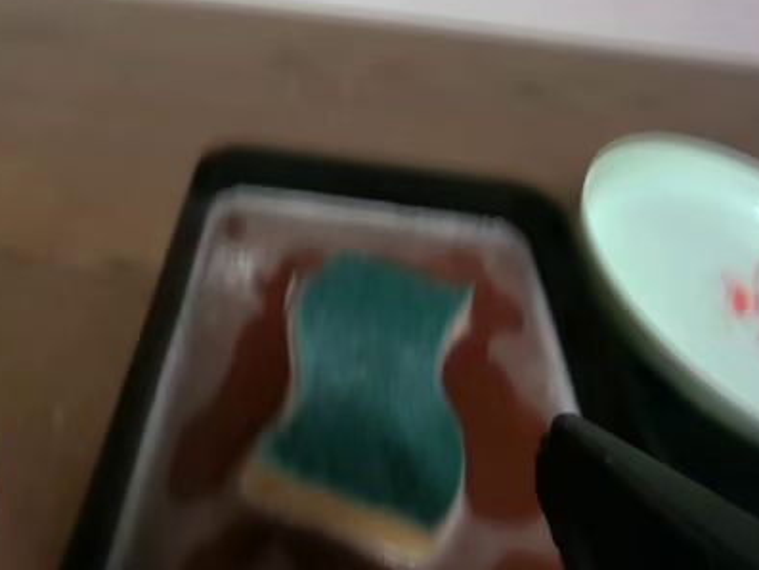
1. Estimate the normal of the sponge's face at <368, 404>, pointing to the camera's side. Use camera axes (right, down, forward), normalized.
[0.18, -0.68, -0.71]
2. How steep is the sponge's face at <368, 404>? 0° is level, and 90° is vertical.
1 degree.
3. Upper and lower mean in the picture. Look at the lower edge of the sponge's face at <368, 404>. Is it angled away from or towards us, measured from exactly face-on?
Towards us.
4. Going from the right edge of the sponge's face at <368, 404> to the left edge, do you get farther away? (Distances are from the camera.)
No.
